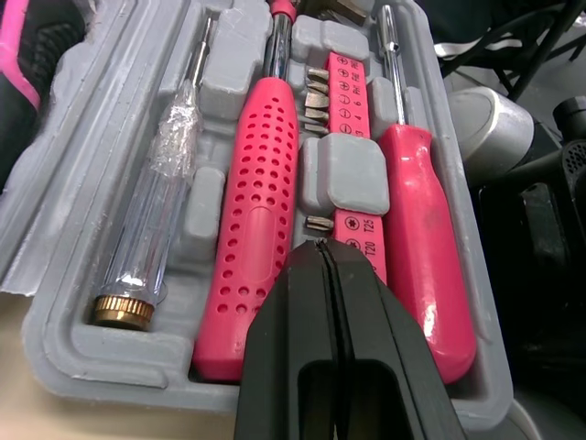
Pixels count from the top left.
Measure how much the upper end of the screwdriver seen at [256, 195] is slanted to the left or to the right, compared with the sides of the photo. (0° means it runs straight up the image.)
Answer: Right by 9 deg.
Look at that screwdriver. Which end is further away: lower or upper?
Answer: Upper.
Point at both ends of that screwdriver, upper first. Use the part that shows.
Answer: [288, 0] and [225, 381]
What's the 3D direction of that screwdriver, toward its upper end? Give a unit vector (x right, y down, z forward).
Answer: x=0.08, y=-0.85, z=0.52
